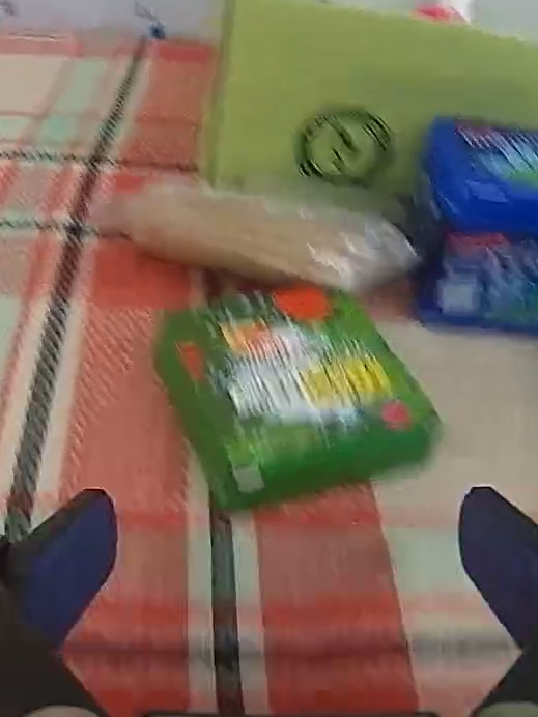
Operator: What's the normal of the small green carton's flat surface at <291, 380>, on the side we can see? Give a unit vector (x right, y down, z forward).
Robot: [0.08, -0.68, -0.73]
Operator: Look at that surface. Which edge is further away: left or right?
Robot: Right
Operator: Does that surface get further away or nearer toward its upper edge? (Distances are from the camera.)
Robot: Further away
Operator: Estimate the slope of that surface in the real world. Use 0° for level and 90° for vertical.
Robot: 6°
